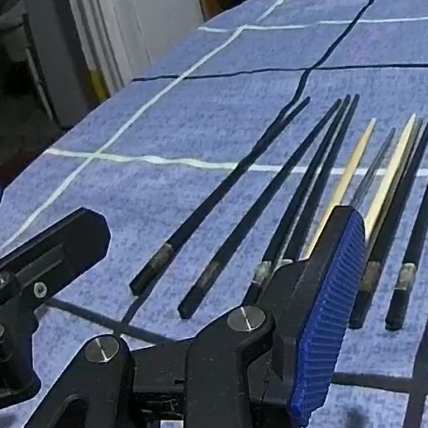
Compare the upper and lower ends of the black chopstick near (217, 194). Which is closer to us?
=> The lower end
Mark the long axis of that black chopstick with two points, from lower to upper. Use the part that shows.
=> (133, 294) and (307, 96)
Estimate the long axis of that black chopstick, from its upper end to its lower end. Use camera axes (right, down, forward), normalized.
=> x=-0.54, y=0.62, z=-0.57
